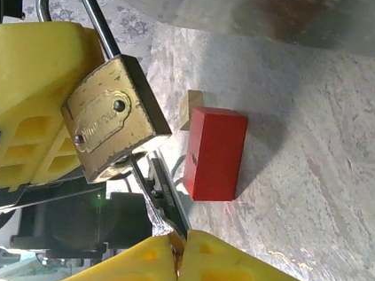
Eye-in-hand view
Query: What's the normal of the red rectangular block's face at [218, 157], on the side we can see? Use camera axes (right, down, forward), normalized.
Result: [0.23, 0.25, -0.94]
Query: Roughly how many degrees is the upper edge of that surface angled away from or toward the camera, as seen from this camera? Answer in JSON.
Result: {"direction": "toward", "degrees": 18}
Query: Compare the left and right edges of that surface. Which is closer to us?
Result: left
